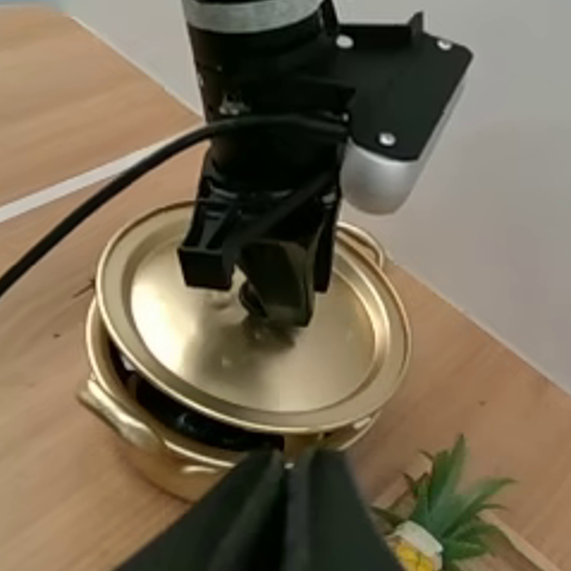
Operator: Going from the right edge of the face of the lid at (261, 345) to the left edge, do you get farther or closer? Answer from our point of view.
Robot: Closer
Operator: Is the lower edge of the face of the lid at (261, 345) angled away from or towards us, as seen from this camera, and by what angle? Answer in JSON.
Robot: {"direction": "towards", "degrees": 43}
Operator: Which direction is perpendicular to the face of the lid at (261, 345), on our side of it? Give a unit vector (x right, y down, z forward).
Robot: x=0.31, y=-0.69, z=-0.66
